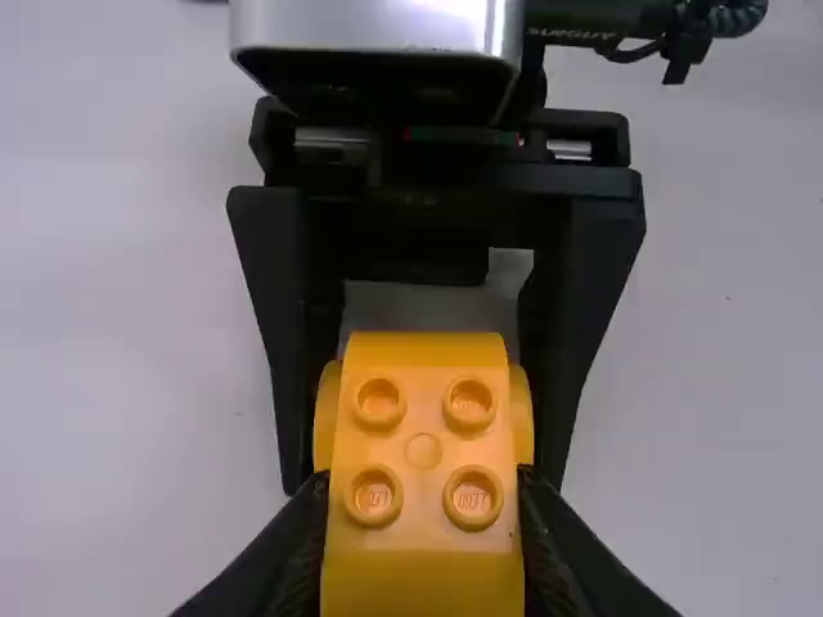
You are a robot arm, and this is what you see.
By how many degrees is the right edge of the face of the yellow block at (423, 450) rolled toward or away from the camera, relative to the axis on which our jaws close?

0 deg

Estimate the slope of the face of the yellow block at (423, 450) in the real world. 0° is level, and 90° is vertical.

5 deg

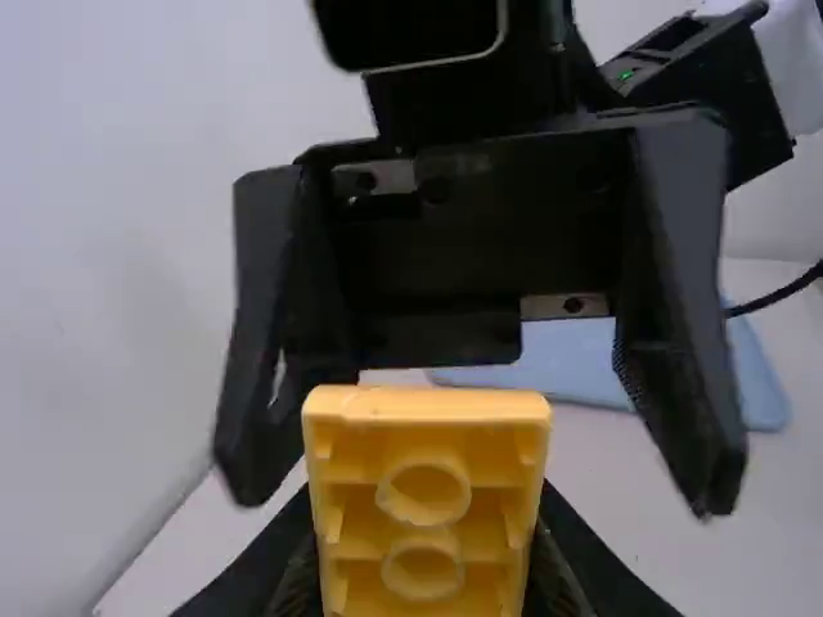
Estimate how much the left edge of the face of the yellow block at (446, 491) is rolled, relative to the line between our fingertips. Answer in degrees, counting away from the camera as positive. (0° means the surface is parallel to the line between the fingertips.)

0

